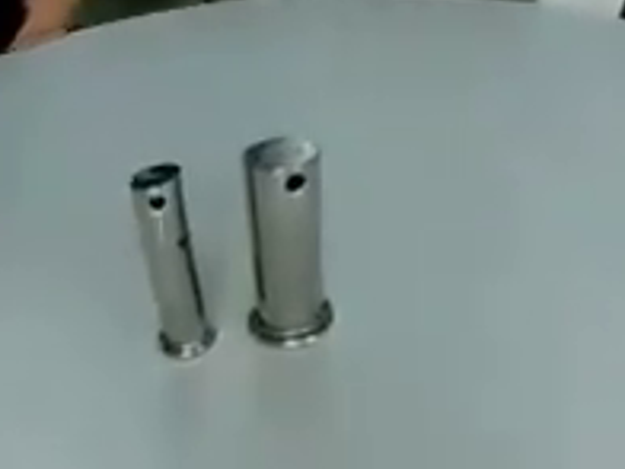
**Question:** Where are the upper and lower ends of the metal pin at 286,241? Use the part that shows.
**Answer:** 281,137 and 293,345

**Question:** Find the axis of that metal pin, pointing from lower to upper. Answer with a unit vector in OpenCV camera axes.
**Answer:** (-0.04, -0.87, -0.49)

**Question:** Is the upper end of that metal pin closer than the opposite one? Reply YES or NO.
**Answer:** YES

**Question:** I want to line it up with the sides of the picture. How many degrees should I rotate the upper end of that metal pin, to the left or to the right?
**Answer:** Turn it 3° right

